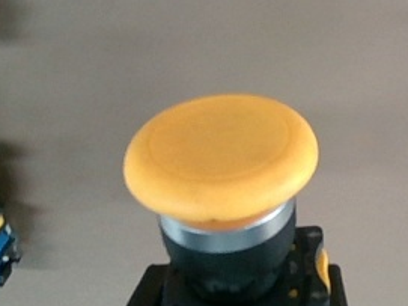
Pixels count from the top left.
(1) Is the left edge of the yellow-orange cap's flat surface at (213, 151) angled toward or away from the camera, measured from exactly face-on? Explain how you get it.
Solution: Normal (right, down, forward): x=-0.12, y=-0.75, z=-0.65
Result: Away.
